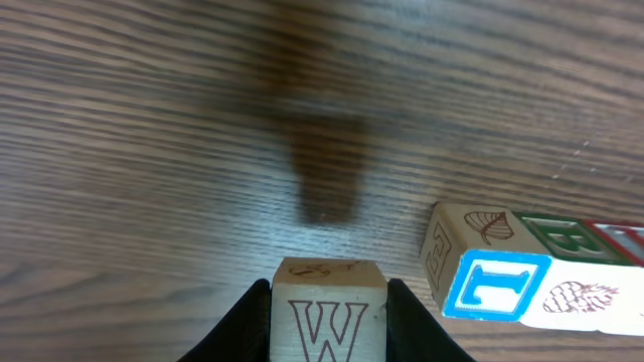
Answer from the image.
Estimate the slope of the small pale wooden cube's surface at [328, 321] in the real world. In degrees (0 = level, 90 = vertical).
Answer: 24 degrees
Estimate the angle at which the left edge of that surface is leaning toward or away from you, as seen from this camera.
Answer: 0 degrees
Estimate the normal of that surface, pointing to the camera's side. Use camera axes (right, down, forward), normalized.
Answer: x=-0.02, y=0.04, z=-1.00
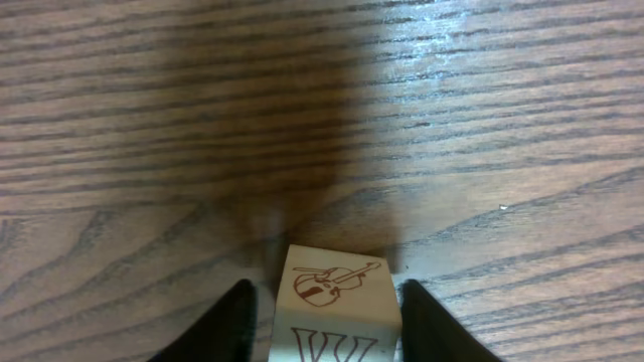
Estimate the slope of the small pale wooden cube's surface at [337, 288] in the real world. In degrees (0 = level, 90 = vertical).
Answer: 89 degrees
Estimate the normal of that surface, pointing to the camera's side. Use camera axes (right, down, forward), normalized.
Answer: x=0.13, y=-0.93, z=-0.34
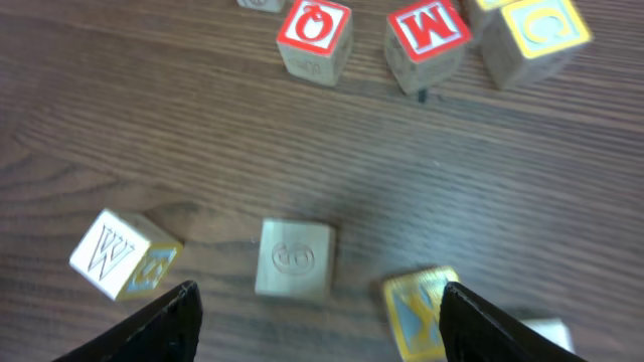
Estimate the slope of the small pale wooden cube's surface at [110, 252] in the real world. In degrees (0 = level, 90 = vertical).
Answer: 1 degree
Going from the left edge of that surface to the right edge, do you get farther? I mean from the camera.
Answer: No
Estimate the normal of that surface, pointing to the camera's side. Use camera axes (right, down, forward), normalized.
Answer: x=-0.12, y=-0.23, z=-0.96
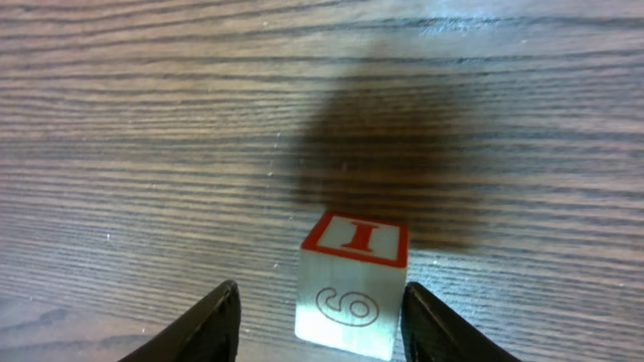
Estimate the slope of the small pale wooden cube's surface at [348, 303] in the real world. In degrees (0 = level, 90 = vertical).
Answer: 1 degree
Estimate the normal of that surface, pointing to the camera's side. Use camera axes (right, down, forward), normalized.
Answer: x=-0.25, y=0.25, z=-0.94
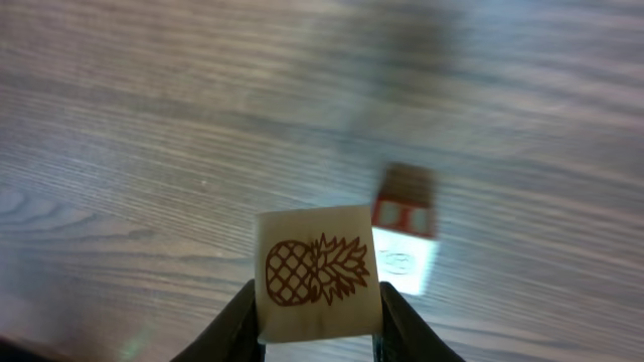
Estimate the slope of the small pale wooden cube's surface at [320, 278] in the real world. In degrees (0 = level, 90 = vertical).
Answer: 43 degrees
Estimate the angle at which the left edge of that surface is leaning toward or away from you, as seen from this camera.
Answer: Toward by 2 degrees
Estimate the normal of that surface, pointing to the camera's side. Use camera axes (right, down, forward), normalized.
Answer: x=0.03, y=-0.27, z=-0.96
